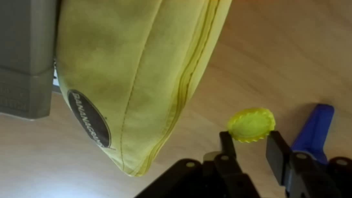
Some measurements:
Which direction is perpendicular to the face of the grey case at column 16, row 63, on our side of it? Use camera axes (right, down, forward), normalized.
[0.02, 0.35, -0.94]
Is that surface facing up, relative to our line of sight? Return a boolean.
False
